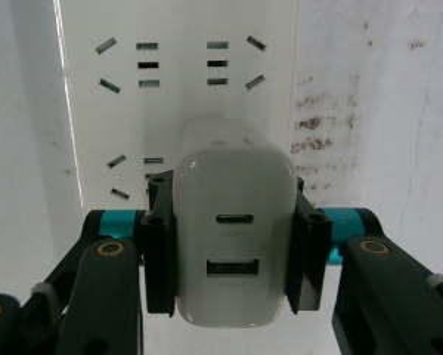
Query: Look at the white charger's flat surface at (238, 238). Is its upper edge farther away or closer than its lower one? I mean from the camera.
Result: closer
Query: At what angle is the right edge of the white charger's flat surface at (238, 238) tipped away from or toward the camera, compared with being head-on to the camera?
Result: away by 11 deg
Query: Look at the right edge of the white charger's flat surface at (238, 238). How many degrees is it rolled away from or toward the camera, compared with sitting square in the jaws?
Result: away by 2 deg
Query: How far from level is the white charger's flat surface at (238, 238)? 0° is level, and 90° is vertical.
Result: 5 deg
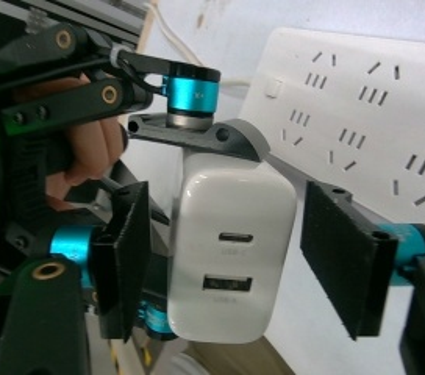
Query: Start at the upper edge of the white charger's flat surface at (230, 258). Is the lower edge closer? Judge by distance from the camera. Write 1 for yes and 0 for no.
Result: 0
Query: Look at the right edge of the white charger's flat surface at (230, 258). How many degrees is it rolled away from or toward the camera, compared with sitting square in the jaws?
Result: toward by 7 deg
